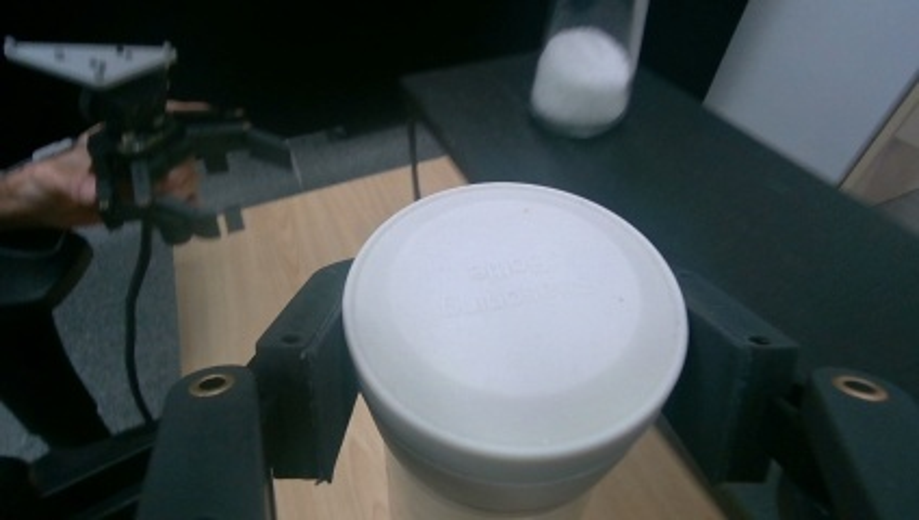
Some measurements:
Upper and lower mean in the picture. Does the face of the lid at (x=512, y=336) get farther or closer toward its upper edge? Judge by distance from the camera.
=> Farther
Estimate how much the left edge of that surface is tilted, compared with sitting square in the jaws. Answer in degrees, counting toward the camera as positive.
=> 1
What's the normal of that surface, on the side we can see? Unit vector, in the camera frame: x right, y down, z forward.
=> x=0.03, y=-0.66, z=-0.75
